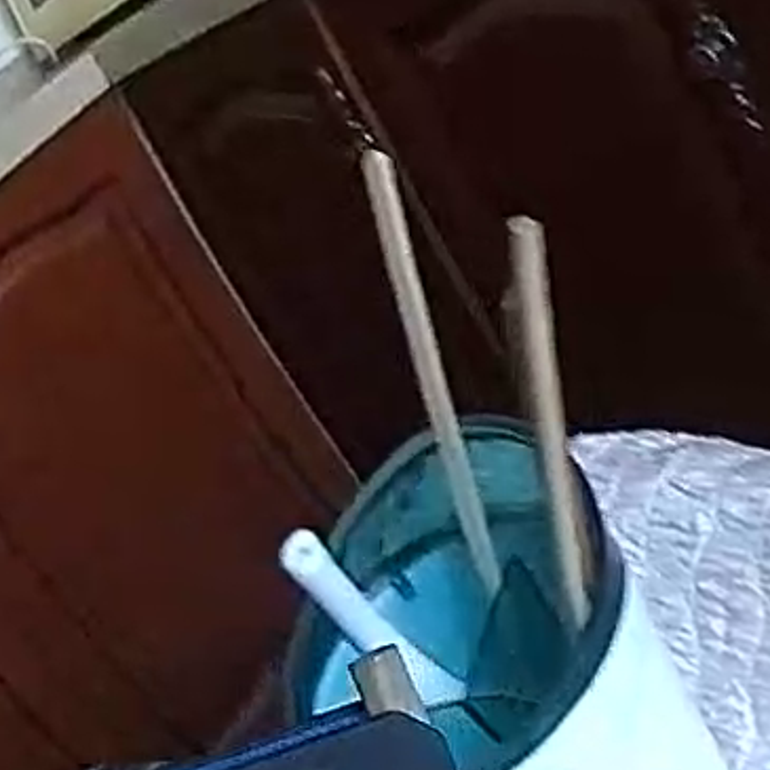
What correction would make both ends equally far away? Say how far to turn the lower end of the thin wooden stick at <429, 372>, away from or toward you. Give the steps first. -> Ends: lower <498, 596>; upper <374, 144>
Axis, upper to lower (right, down, forward): (0.29, 0.95, 0.09)
Result: Turn it 5° toward me
